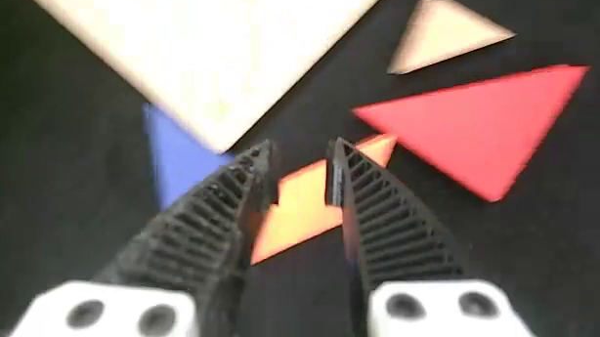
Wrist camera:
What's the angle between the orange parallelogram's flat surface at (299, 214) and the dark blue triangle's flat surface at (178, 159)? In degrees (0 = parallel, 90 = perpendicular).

3 deg

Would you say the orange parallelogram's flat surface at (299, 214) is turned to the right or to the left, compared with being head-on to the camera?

right

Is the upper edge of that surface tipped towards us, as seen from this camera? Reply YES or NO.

YES

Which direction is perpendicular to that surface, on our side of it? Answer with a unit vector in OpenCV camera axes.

x=0.16, y=0.20, z=-0.97

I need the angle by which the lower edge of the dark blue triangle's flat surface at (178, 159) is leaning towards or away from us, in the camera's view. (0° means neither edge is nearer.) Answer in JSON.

{"direction": "away", "degrees": 9}

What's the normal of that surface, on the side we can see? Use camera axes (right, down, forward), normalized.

x=0.12, y=0.18, z=-0.98

